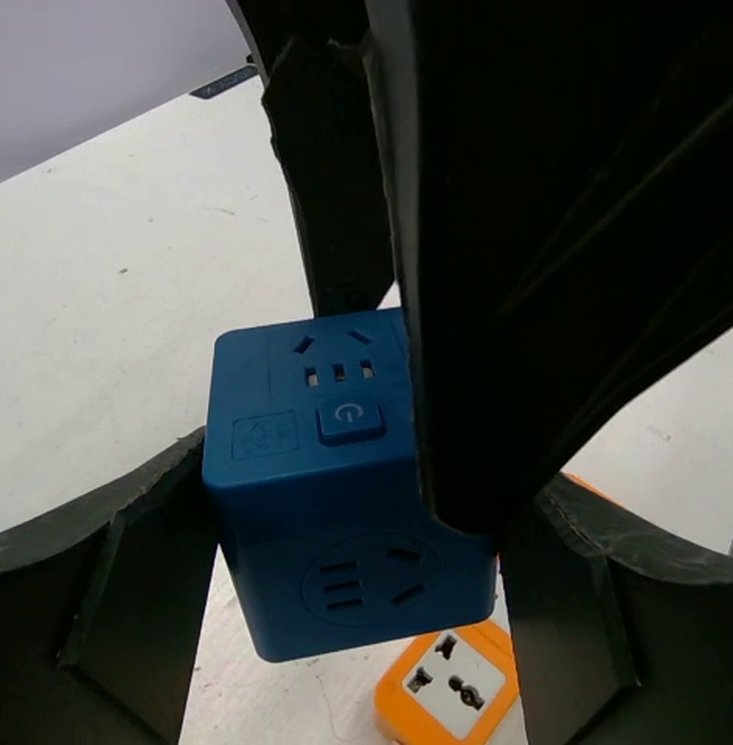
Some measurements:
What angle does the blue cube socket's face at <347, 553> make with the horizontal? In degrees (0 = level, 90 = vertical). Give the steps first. Normal (right, down, forward): (0.14, 0.51, -0.85)
Up: (-0.03, -0.68, -0.74)
Result: 74 degrees
